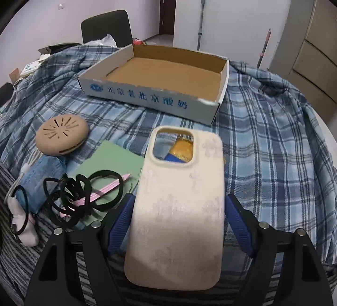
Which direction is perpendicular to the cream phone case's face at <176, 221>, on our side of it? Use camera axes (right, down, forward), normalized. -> [-0.03, -0.63, -0.78]
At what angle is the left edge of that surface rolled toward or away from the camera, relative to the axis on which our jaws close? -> toward by 1 deg
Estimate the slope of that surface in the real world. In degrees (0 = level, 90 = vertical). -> 8 deg
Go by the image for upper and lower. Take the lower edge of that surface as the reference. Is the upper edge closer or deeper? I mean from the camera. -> deeper
